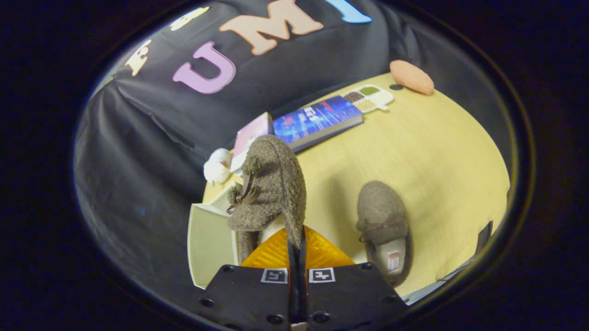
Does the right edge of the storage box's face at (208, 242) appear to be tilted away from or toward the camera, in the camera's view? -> Away.
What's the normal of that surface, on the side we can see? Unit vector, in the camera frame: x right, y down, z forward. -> (0.85, -0.39, -0.34)
